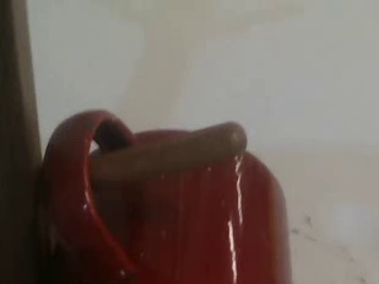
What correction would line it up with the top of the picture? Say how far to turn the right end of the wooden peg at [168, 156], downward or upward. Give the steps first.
Ends: right [246, 137]; left [89, 174]
Result: Turn it down by 13°
